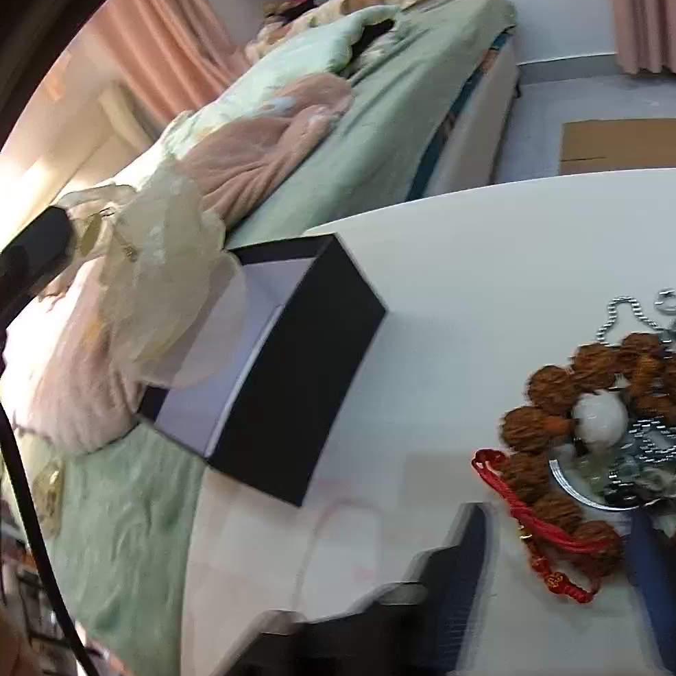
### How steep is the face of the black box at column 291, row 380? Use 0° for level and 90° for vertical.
88°

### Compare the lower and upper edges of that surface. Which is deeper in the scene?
the lower edge

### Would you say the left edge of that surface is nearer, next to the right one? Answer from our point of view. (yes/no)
yes

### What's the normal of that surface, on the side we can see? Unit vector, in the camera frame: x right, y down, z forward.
[0.72, 0.09, -0.69]

